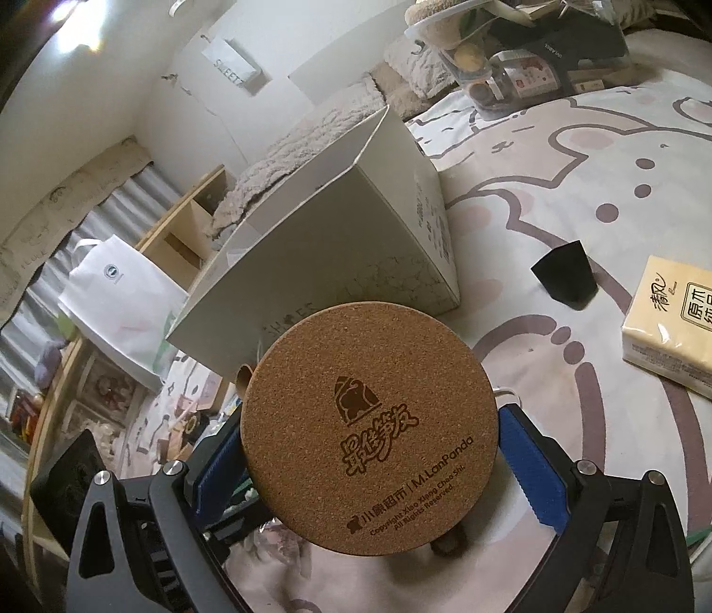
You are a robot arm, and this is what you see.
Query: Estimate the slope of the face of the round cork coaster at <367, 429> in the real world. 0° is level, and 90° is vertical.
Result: 52 degrees
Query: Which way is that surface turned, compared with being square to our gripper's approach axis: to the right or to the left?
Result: right
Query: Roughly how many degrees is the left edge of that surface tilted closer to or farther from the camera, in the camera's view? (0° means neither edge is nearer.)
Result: 7 degrees closer
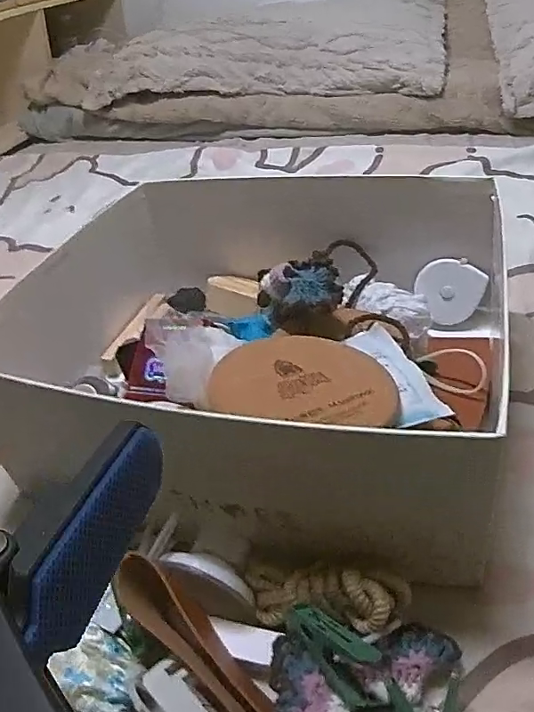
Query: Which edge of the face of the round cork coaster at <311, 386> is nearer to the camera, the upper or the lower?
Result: lower
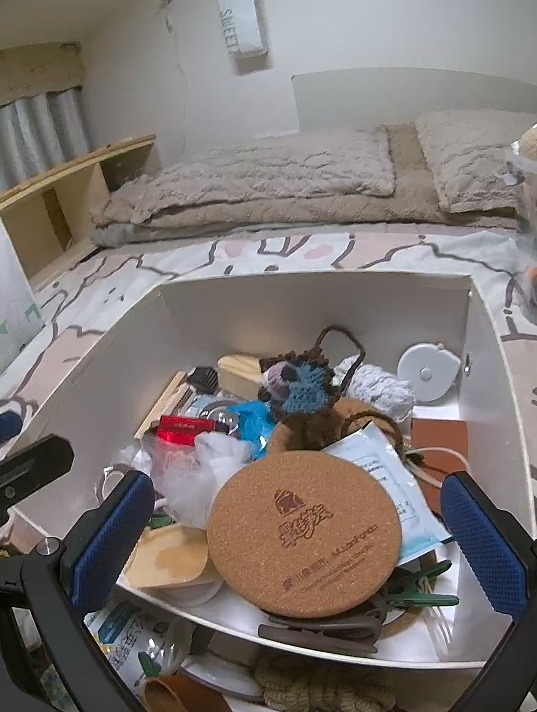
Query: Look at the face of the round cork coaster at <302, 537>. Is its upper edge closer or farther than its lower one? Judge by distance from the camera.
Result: farther
